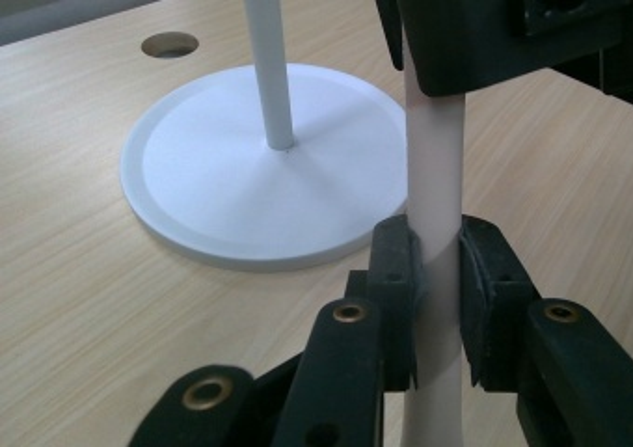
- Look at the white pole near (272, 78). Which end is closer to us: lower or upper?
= Upper
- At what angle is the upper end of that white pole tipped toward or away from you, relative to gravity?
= Toward by 1°
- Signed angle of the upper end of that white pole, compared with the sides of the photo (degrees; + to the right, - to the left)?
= -8
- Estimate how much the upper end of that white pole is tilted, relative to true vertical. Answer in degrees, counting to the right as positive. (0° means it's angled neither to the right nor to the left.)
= 1
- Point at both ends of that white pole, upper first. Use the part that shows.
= (261, 0) and (282, 148)
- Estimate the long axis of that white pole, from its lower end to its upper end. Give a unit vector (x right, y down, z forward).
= x=-0.04, y=-0.60, z=-0.80
